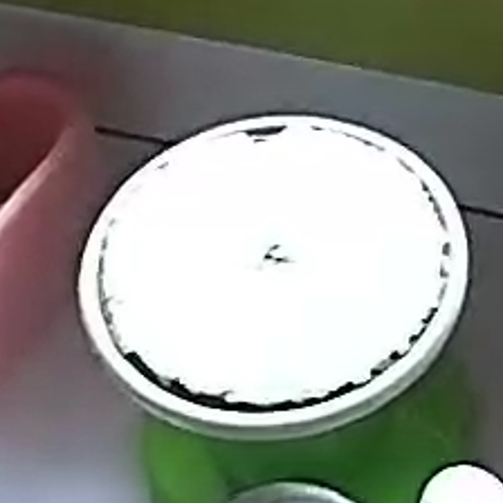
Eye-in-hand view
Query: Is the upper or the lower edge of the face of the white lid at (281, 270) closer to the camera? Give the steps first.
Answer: Normal (right, down, forward): (-0.13, -0.61, -0.78)
Result: lower
